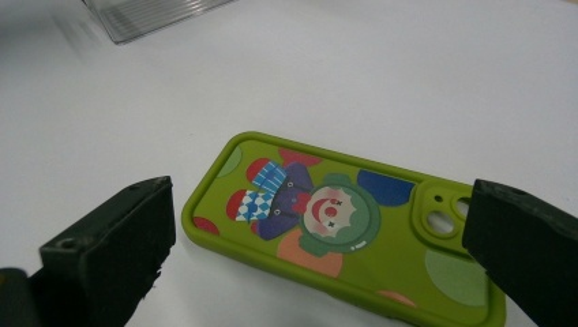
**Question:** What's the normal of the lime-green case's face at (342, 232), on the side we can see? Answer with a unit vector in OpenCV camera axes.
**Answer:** x=-0.06, y=-0.61, z=-0.79

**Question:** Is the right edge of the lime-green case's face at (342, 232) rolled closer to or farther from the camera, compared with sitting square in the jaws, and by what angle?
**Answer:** 4° closer.

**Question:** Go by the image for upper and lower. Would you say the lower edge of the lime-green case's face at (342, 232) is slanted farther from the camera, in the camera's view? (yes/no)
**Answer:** No.

